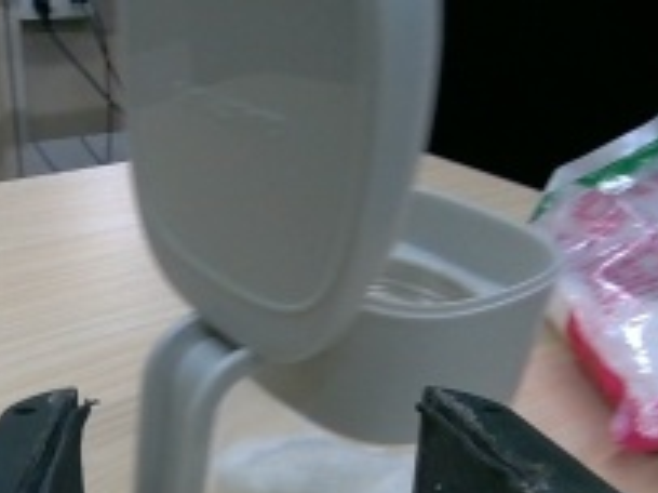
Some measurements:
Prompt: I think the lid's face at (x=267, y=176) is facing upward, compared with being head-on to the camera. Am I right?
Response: No

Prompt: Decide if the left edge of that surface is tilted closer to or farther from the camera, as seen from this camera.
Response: Farther

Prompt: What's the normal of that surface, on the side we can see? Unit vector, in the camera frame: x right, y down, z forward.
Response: (-0.71, 0.23, -0.67)

